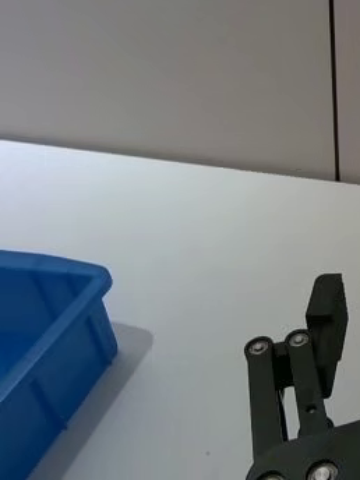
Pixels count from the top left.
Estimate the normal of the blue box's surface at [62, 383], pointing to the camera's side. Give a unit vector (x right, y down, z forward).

(0.90, 0.19, -0.40)

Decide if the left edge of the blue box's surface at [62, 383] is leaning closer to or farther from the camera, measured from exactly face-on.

Closer

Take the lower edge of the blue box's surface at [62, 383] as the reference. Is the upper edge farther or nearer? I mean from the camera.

Nearer

